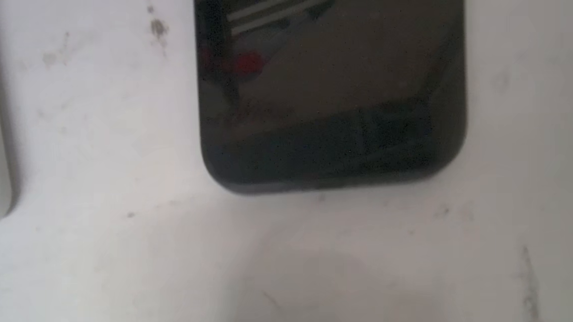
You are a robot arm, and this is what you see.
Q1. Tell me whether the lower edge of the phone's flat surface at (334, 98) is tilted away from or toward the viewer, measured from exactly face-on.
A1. Toward.

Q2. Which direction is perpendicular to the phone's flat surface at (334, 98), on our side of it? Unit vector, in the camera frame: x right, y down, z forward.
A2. (-0.12, -0.30, -0.95)

